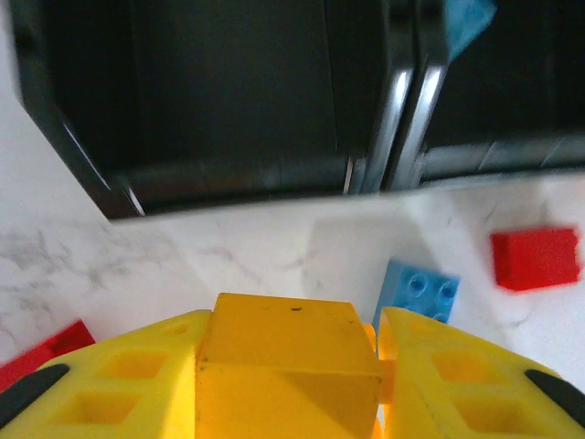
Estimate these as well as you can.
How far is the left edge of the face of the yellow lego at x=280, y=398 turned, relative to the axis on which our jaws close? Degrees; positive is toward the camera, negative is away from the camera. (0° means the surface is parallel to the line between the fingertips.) 3
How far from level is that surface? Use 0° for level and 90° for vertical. 14°
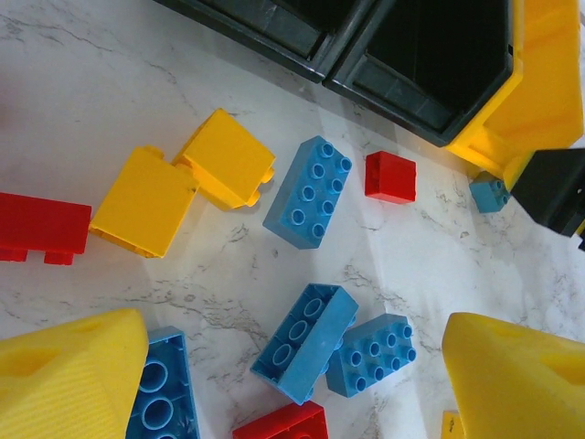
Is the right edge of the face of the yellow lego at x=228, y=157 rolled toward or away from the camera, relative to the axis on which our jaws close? Away from the camera
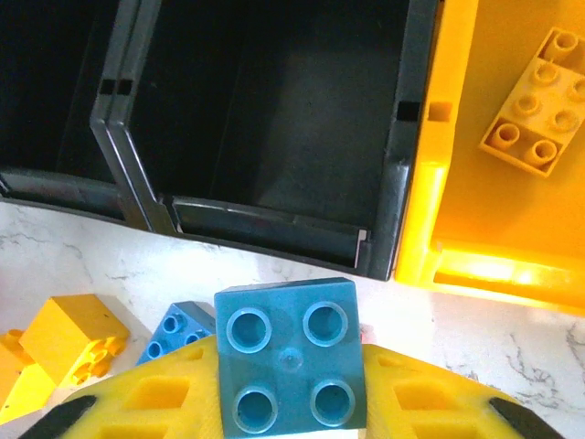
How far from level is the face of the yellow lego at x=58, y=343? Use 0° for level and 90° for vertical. 2°
